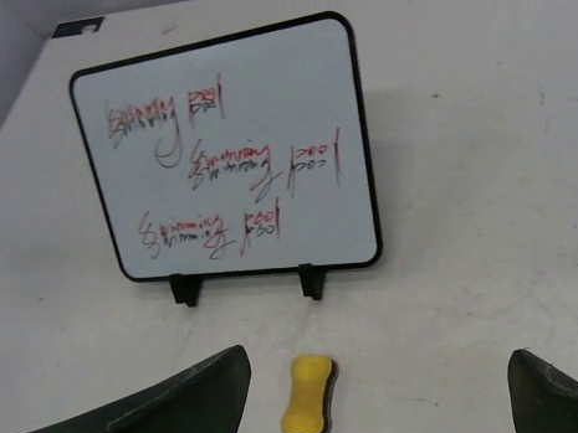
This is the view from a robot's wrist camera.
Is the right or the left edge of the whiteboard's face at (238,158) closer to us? The right edge.
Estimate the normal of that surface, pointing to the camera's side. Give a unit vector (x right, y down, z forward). x=-0.45, y=0.15, z=-0.88
